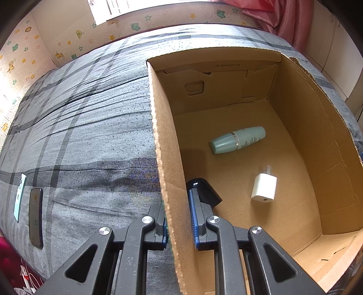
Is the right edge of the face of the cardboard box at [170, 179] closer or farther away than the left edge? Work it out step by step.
Normal (right, down, forward): x=0.92, y=-0.32, z=-0.21
Result: Farther away.
